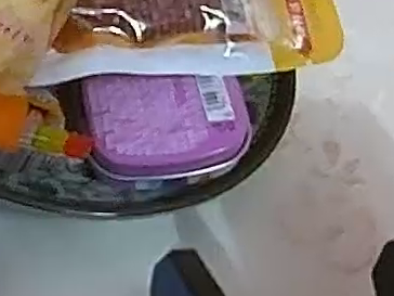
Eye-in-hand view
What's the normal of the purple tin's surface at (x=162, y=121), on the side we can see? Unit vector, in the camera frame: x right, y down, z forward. x=0.18, y=-0.43, z=-0.88
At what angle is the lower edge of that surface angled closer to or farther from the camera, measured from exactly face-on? 28 deg closer to the camera.
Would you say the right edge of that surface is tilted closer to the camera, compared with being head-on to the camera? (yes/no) No.
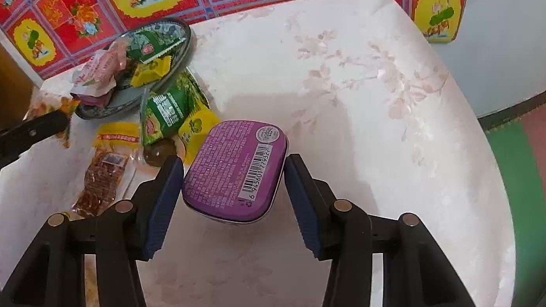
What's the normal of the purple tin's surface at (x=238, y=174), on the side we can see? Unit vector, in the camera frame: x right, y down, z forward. x=-0.05, y=-0.50, z=-0.86
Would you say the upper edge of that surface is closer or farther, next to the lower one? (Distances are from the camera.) Farther.
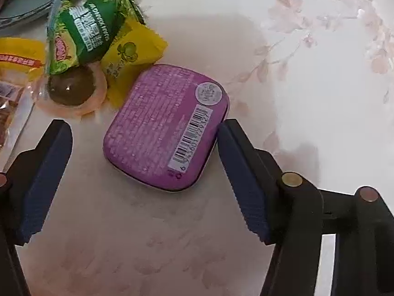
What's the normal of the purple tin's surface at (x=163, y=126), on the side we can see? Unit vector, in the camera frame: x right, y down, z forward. x=-0.05, y=-0.27, z=-0.96
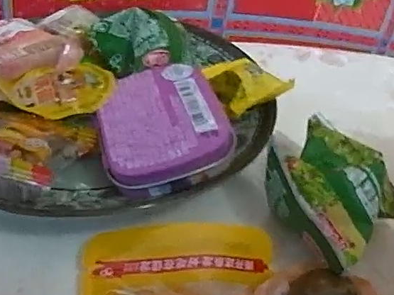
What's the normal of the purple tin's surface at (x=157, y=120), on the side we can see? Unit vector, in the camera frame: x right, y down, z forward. x=-0.14, y=-0.64, z=-0.75
